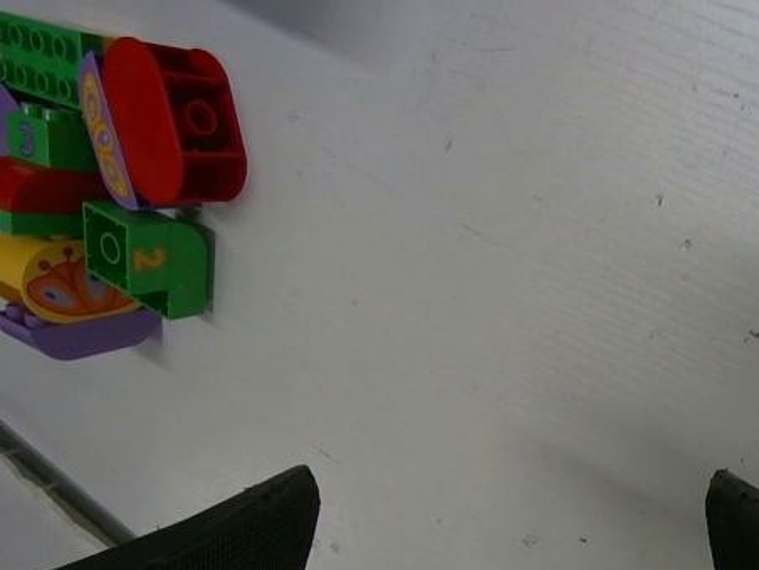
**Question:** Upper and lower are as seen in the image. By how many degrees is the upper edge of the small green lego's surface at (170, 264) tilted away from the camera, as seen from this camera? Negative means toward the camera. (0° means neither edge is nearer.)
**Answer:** -22

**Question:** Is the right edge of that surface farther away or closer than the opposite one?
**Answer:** farther away

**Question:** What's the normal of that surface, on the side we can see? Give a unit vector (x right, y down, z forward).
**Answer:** [0.72, 0.34, -0.60]

